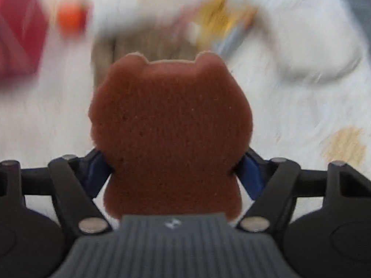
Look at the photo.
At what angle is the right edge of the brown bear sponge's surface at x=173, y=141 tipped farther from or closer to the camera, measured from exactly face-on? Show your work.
Normal (right, down, forward): (0.04, 0.31, -0.95)
Result: 0 deg
